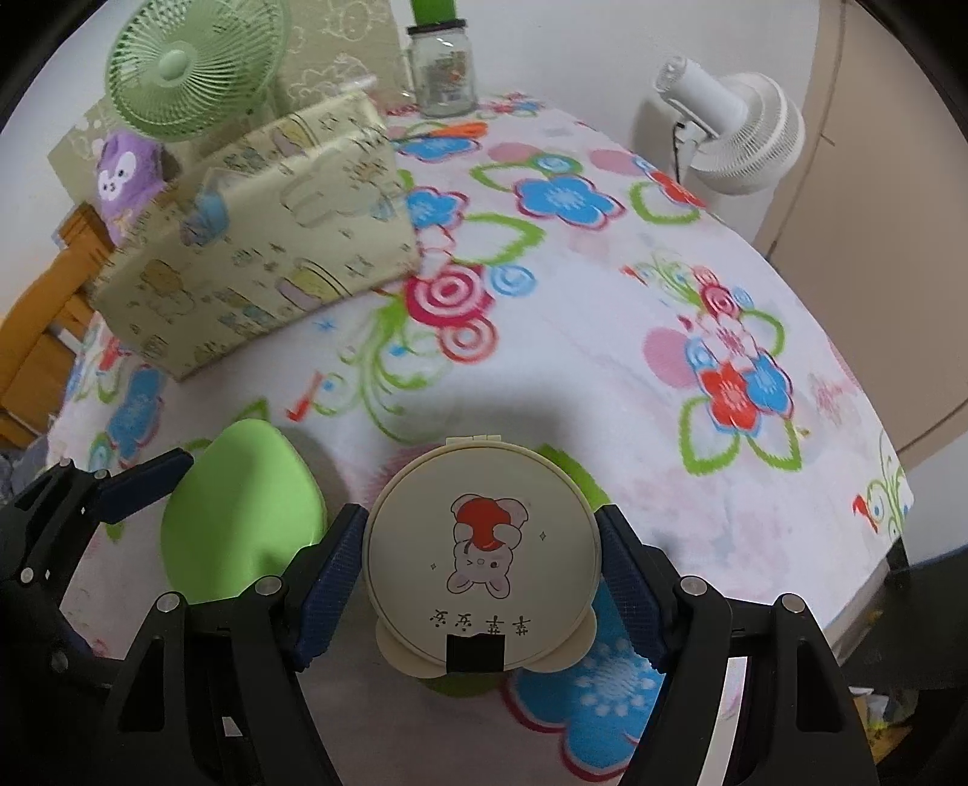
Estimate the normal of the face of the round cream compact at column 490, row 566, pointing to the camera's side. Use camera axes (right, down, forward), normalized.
[-0.02, -0.35, -0.94]

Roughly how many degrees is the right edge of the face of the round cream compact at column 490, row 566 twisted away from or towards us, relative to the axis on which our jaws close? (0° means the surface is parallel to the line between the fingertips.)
2° towards

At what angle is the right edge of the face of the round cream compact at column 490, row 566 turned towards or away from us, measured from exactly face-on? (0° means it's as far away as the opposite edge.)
0°

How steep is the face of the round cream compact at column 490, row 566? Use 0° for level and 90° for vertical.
10°

